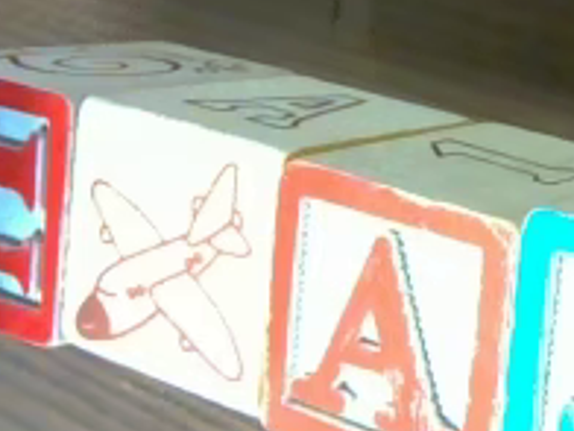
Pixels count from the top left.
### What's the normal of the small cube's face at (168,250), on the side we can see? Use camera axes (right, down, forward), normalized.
[-0.75, 0.14, -0.64]

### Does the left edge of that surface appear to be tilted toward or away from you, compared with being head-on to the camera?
away

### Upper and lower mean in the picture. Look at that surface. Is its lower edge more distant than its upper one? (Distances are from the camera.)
yes

